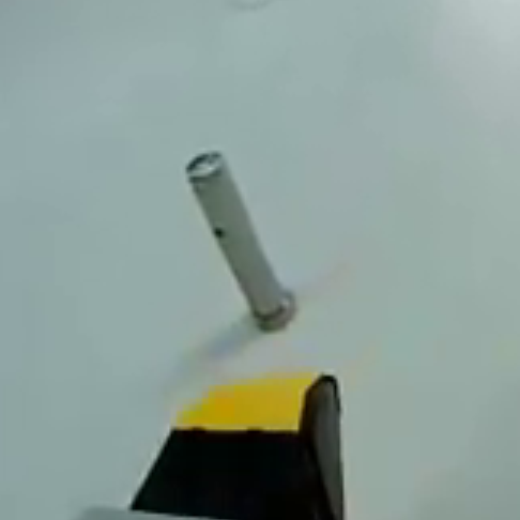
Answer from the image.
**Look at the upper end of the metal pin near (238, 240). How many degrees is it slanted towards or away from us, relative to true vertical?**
0°.

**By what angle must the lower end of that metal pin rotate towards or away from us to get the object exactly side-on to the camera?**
Turn it 37° towards us.

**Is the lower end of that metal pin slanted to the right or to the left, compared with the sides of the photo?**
Right.

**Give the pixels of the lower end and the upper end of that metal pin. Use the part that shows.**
(281, 324) and (200, 154)

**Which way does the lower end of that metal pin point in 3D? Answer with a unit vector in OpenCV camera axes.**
(0.35, 0.70, 0.62)

